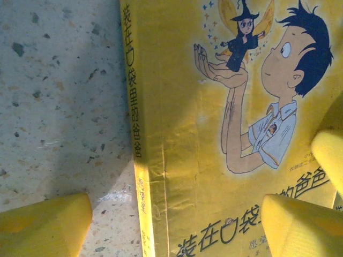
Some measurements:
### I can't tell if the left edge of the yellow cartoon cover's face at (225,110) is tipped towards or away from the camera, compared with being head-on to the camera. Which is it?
Towards.

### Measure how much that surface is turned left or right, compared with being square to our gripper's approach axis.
27 degrees right.

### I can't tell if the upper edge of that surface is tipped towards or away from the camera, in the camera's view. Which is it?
Towards.

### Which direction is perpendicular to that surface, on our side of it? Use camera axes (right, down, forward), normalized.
(0.42, 0.23, -0.88)

